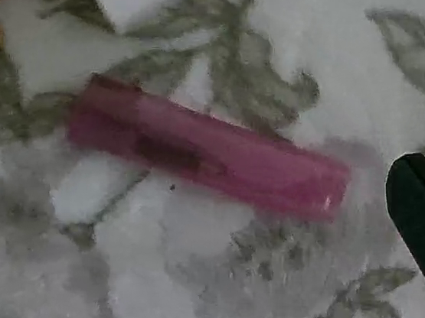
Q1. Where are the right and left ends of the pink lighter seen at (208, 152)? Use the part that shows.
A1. (342, 198) and (75, 98)

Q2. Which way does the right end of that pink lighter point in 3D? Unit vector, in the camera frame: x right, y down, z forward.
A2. [0.91, 0.35, 0.21]

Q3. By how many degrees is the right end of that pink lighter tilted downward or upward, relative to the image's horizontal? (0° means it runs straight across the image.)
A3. Down by 20 degrees

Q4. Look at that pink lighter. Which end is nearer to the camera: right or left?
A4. Left

